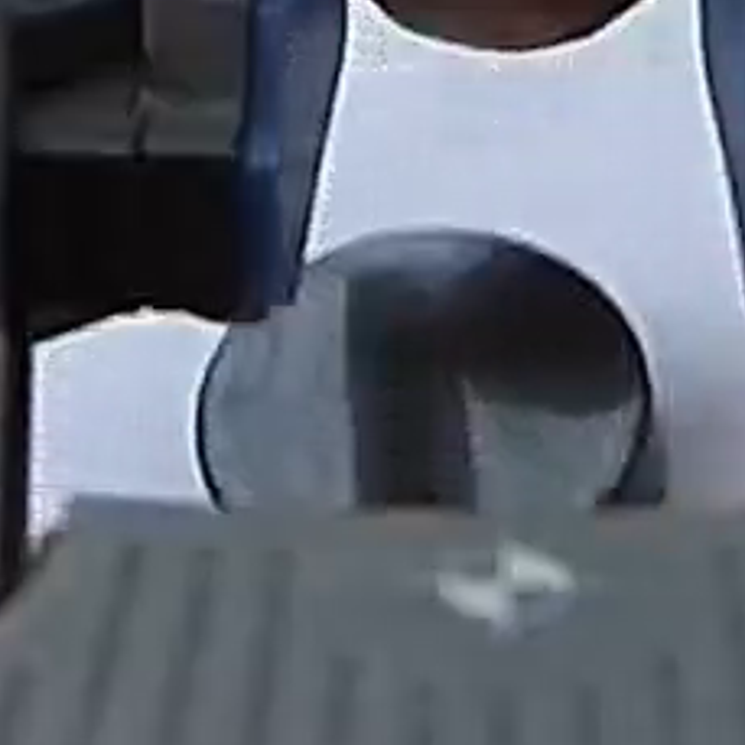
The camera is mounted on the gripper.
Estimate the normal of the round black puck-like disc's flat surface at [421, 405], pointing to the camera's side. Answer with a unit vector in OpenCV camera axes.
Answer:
[-0.15, -0.55, -0.82]
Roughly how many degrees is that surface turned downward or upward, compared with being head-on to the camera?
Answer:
33 deg up
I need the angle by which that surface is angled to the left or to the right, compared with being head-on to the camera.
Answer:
9 deg left
